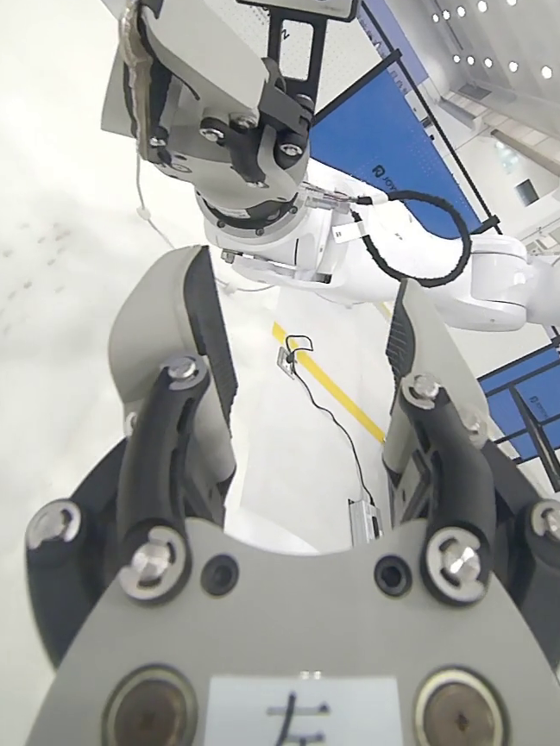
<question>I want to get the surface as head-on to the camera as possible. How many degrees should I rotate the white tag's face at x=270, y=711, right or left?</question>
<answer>turn it left by 6°</answer>
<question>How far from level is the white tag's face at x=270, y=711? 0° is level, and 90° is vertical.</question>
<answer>46°</answer>
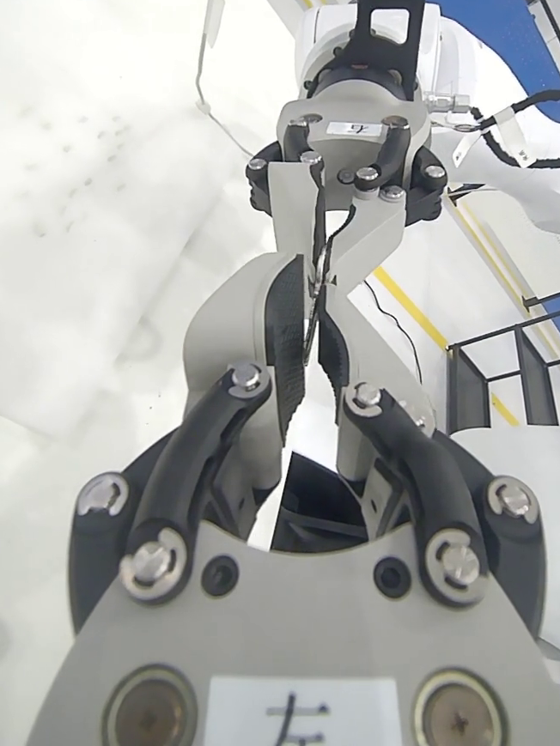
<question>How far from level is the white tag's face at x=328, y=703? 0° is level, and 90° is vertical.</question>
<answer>52°</answer>
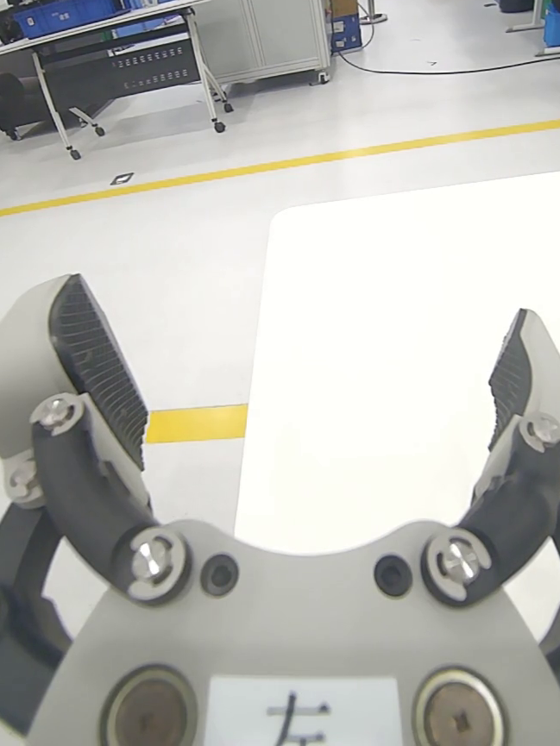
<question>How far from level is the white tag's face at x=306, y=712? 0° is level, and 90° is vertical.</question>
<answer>14°</answer>
